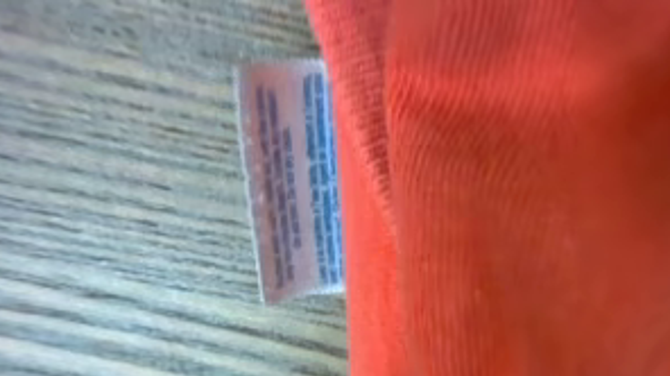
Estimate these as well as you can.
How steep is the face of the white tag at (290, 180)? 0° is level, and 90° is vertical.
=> 1 deg
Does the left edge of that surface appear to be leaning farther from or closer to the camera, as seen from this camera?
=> farther
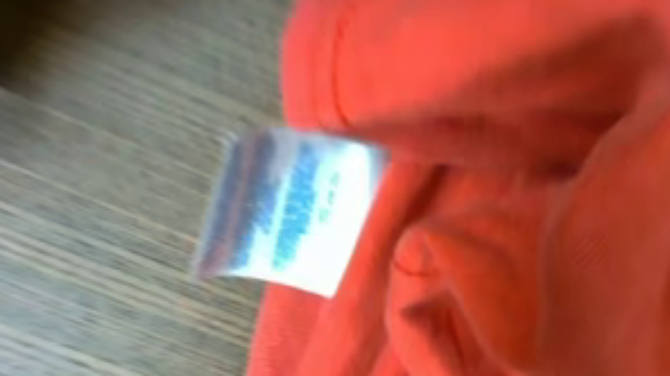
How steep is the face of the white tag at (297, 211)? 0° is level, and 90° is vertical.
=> 1 deg
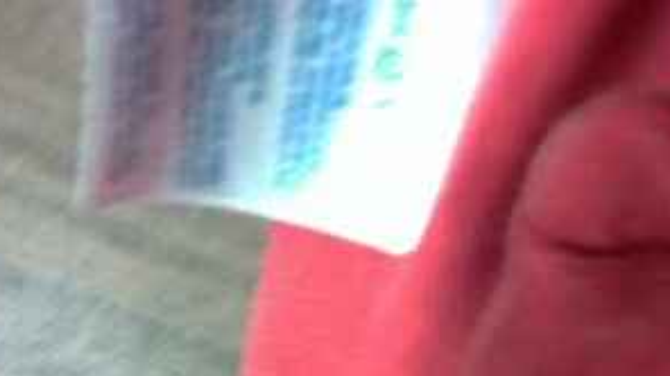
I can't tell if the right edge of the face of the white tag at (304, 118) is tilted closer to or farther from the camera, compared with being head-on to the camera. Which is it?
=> closer
